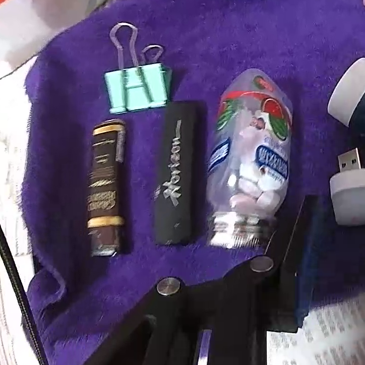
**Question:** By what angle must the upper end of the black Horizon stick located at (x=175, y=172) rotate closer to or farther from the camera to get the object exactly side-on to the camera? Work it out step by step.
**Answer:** Ends: upper (x=183, y=100); lower (x=173, y=245)
Axis, lower to upper (right, down, forward): x=0.06, y=-0.94, z=0.33
Result: Turn it closer to the camera by 22 deg

